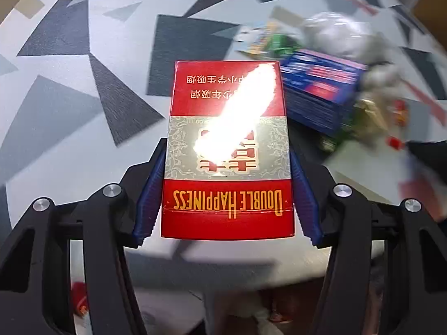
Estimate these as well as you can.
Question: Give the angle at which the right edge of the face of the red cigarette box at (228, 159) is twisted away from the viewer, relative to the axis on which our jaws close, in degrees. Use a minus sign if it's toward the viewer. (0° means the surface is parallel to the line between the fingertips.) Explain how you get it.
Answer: Normal (right, down, forward): x=-0.01, y=-0.20, z=-0.98
Line between the fingertips: x=1.00, y=0.00, z=0.01
Result: -1

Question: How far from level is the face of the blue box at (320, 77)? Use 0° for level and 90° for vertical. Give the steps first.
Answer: Normal (right, down, forward): x=-0.14, y=-0.60, z=-0.79
Up: x=0.16, y=-0.37, z=-0.92
Result: 23 deg

